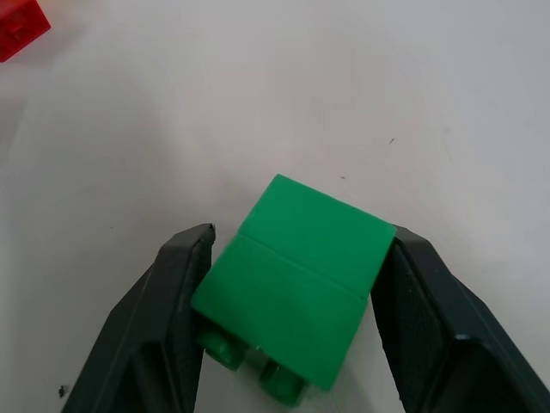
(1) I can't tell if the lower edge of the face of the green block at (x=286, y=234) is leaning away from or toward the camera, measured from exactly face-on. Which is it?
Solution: toward the camera
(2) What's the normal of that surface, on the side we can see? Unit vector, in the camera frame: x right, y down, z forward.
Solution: x=0.01, y=-0.57, z=-0.82
